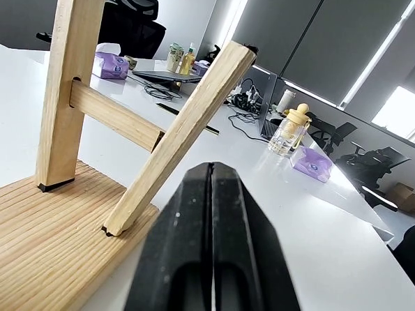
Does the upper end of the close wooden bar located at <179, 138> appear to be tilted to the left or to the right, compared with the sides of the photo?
right

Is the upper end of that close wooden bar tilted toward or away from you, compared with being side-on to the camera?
toward

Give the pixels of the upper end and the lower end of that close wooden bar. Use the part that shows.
<244, 45> and <110, 234>

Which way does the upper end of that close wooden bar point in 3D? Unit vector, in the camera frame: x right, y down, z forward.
(0.59, -0.77, -0.25)

